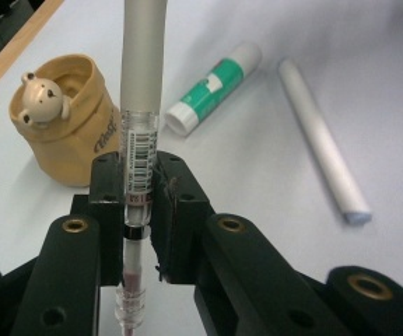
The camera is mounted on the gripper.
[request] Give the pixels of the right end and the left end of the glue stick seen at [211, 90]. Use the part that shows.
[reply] [257, 46] and [171, 128]
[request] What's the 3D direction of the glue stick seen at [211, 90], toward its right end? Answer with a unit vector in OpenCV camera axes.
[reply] x=0.64, y=-0.68, z=0.36
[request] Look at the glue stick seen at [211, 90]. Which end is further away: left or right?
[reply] the right end
